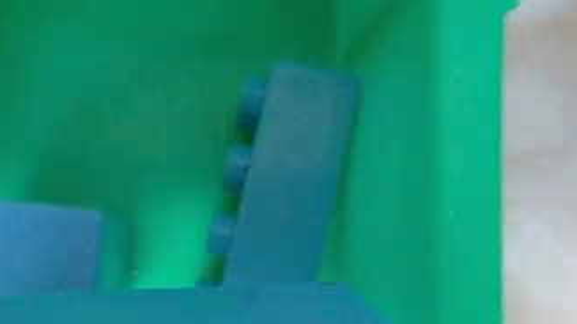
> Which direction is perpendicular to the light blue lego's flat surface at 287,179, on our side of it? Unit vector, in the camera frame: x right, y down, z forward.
(0.10, -0.13, -0.99)
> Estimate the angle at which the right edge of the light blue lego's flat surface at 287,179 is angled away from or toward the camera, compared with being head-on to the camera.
5 degrees away
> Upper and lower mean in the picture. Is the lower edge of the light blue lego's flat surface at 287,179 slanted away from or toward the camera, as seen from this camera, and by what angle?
6 degrees toward
